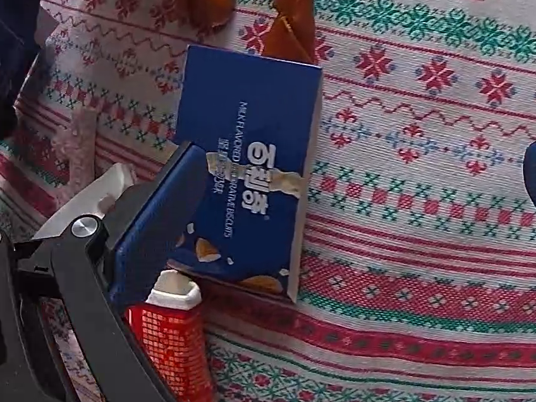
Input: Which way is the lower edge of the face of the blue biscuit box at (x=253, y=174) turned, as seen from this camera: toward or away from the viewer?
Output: away
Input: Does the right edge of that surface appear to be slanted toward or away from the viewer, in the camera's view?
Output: toward
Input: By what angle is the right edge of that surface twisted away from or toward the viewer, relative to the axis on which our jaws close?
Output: 3° toward
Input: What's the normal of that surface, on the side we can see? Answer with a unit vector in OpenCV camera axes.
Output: (-0.29, 0.25, -0.92)
